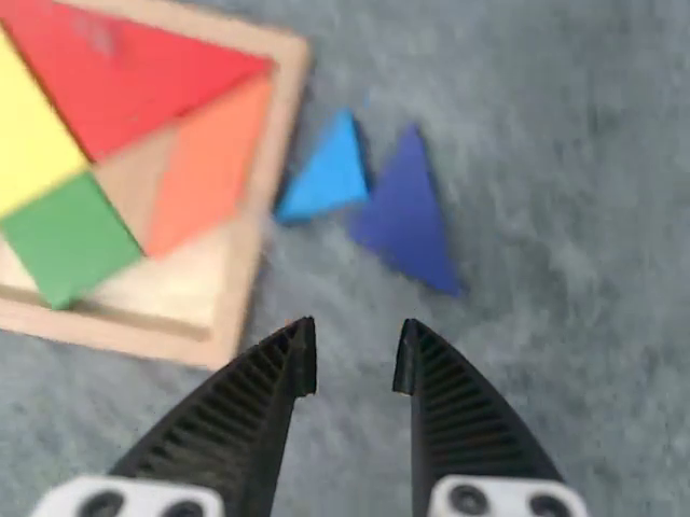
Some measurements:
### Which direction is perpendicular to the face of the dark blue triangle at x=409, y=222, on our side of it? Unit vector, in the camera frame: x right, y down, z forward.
x=0.06, y=0.10, z=-0.99

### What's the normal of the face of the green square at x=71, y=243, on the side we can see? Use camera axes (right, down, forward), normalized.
x=0.04, y=0.06, z=-1.00

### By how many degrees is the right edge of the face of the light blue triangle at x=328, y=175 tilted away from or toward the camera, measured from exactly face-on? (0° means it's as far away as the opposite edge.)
away by 1 degree

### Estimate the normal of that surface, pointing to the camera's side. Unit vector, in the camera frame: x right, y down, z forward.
x=0.05, y=0.09, z=-0.99

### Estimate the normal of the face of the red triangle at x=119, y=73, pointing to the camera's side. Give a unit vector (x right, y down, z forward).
x=0.04, y=0.07, z=-1.00

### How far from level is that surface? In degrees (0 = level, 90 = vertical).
3 degrees

